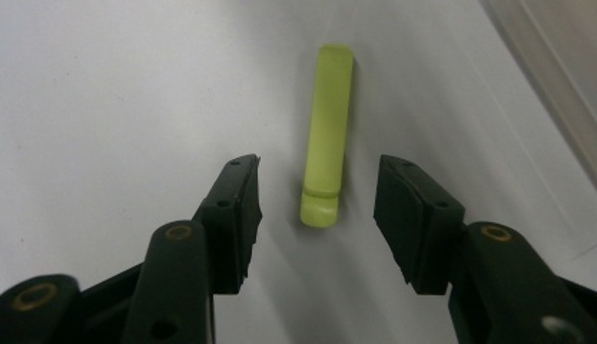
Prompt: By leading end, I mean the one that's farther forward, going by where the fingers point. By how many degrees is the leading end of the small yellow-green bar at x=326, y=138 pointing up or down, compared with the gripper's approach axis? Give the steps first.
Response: Ends: upper x=336, y=45; lower x=316, y=227
Axis, lower to upper (right, down, forward): (0.11, -0.99, 0.06)
Fingers: (-0.02, -0.31, 0.95)
Result: Up by 69 degrees.

